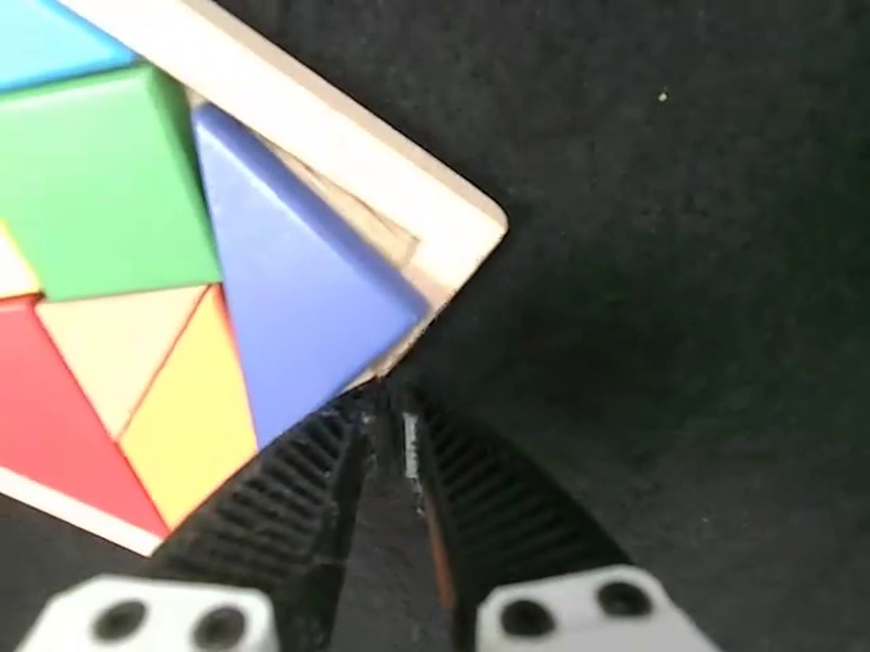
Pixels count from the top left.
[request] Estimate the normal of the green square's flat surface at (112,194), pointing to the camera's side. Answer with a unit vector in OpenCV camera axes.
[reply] (-0.04, 0.54, -0.84)
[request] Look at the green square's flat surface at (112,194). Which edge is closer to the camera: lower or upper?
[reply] Upper
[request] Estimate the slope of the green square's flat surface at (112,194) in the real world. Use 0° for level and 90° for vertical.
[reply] 1 degree
